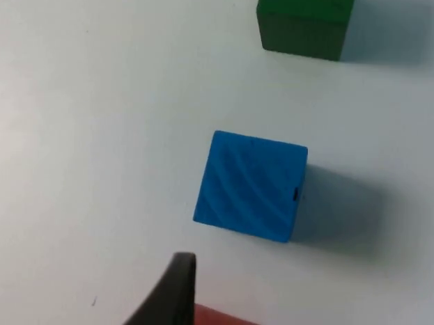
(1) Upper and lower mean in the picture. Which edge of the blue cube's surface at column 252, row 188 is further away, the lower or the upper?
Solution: upper
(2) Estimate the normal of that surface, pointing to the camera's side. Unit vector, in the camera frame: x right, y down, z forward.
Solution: x=-0.19, y=-0.24, z=-0.95
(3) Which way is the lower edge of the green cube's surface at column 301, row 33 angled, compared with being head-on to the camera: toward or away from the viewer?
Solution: away
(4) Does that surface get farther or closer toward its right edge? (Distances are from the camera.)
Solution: closer
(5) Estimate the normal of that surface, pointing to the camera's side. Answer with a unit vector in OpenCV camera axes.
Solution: x=-0.25, y=0.96, z=-0.14
